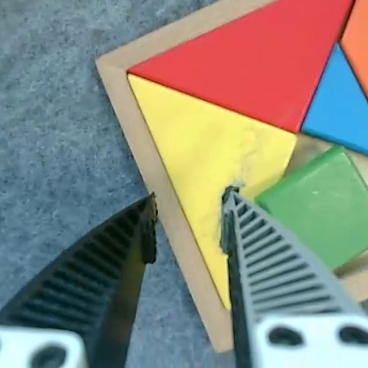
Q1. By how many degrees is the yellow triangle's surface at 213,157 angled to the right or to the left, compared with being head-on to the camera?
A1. 5° left.

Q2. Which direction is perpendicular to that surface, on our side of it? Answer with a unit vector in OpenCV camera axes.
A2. x=-0.16, y=0.01, z=-0.99

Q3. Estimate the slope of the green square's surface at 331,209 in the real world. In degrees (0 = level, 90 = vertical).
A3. 1°.

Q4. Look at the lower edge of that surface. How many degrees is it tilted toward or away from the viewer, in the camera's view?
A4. 5° away.

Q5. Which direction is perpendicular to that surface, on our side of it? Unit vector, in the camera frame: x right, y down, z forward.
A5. x=-0.13, y=0.02, z=-0.99

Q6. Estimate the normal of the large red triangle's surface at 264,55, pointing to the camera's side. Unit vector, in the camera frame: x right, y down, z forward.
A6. x=-0.16, y=0.00, z=-0.99

